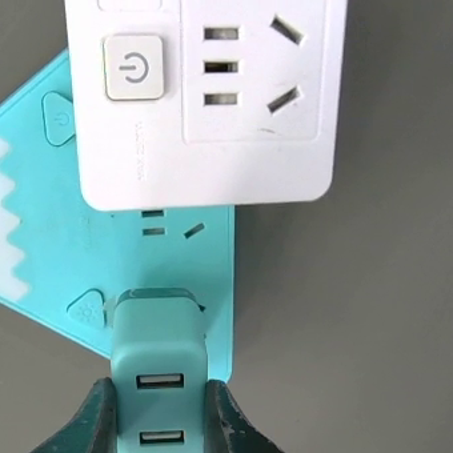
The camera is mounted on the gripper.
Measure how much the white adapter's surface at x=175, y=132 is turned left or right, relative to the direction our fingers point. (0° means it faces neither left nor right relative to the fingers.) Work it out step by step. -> Normal (right, down, forward): (0.22, 0.23, -0.95)
Fingers: (-0.07, -0.64, 0.77)
Result: 8° right
